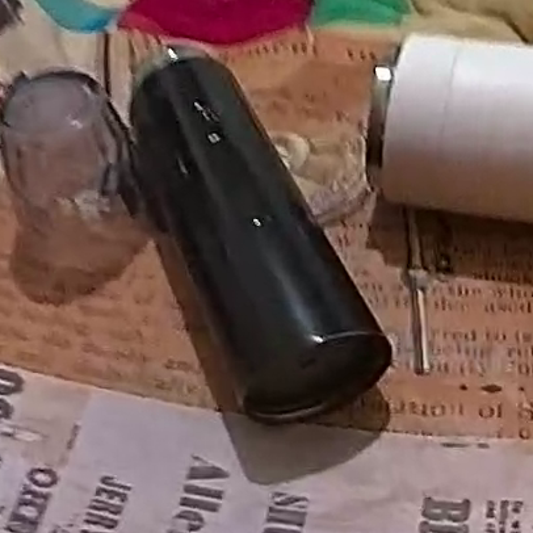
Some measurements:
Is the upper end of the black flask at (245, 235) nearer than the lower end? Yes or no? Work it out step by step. Ends: upper (157, 60); lower (338, 406)
Axis, lower to upper (right, down, forward): [-0.37, -0.71, 0.59]
Result: no
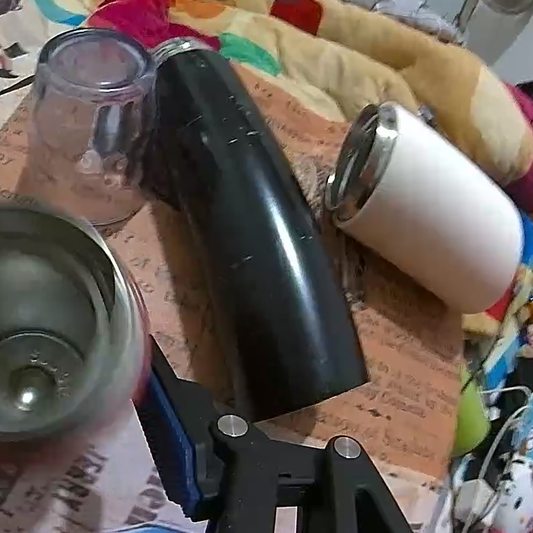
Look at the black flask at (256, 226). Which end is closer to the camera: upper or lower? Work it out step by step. Ends: lower (308, 408); upper (174, 55)
Axis, upper to lower (right, down, forward): [0.33, 0.89, -0.31]
Result: the lower end
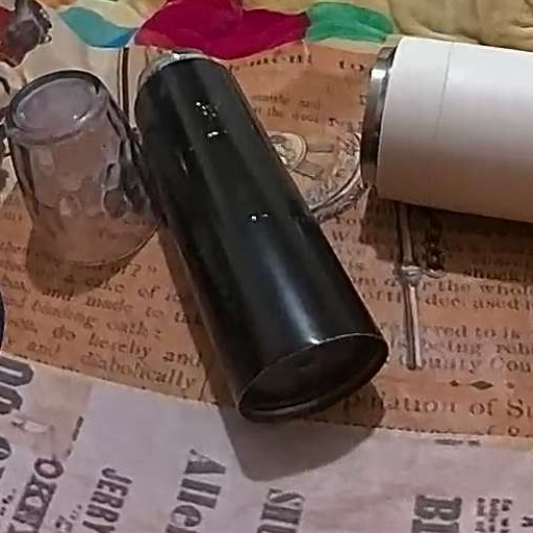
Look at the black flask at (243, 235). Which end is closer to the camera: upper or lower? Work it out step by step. Ends: lower (330, 406); upper (160, 60)
Axis, upper to lower (right, down, forward): [0.37, 0.73, -0.57]
Result: the lower end
